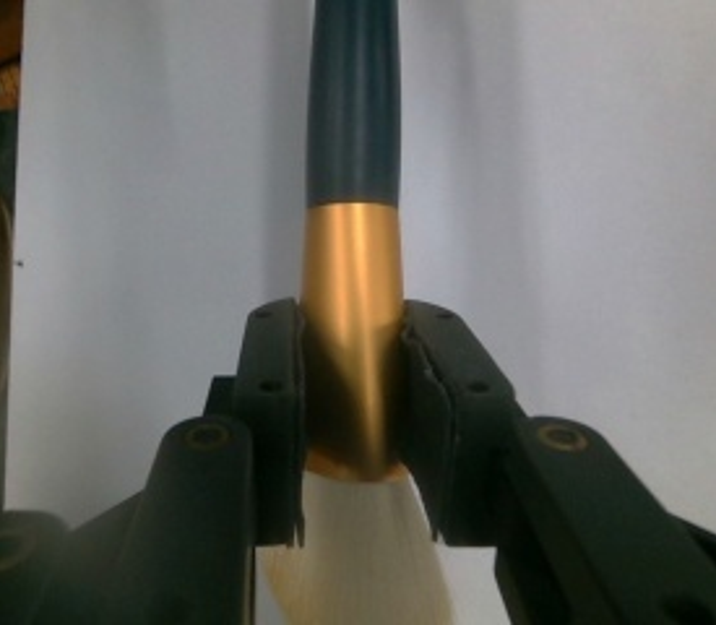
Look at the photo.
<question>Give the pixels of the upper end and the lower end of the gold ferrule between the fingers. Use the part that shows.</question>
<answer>(350, 204) and (352, 480)</answer>
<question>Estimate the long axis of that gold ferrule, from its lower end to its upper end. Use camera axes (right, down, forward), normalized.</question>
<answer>[-0.01, -1.00, 0.03]</answer>
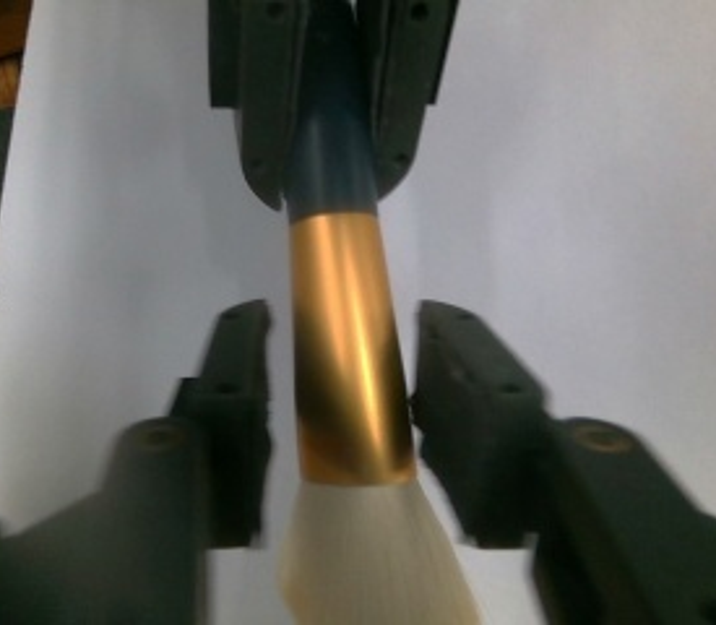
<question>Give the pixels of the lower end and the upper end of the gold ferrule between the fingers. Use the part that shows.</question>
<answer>(364, 486) and (330, 213)</answer>
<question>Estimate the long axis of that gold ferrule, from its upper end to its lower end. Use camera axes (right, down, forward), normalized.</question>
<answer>[0.13, 0.97, -0.19]</answer>
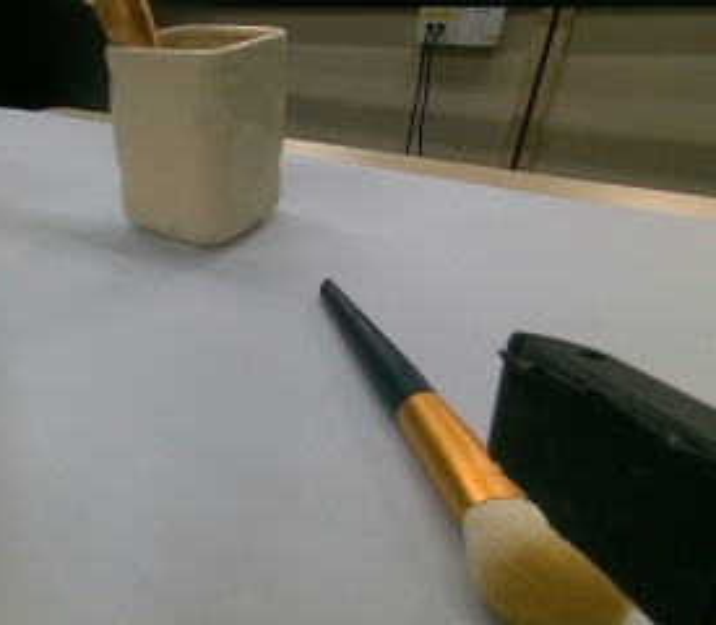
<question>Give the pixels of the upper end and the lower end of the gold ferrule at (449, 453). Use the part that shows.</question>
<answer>(408, 400) and (495, 512)</answer>
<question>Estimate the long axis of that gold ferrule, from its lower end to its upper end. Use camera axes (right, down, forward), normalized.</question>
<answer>[-0.40, -0.50, 0.77]</answer>
